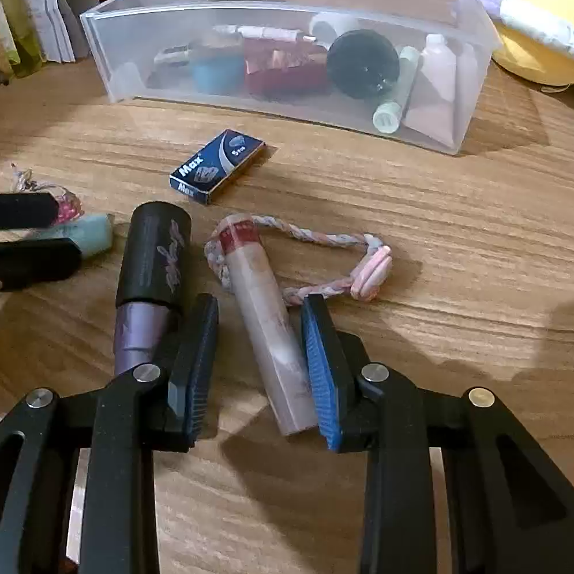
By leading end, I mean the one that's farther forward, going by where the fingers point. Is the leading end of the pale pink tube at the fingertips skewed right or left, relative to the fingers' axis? left
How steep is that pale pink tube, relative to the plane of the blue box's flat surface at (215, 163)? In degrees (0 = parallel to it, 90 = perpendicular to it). 5 degrees
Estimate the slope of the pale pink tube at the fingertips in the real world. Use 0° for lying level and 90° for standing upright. 5 degrees
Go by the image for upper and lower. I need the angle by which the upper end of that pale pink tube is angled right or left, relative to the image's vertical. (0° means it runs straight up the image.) 18 degrees left
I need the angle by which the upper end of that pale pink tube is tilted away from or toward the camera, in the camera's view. 21 degrees away from the camera
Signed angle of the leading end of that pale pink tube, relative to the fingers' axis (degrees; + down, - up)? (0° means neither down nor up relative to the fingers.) -38
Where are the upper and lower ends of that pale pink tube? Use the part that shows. (232, 215) and (303, 430)
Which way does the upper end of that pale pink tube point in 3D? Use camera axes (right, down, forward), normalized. [-0.32, -0.86, 0.39]
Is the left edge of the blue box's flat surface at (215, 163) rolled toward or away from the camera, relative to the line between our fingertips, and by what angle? 5 degrees away from the camera
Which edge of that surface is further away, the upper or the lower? the upper edge
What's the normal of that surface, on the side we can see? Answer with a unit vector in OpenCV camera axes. [-0.01, -0.49, -0.87]
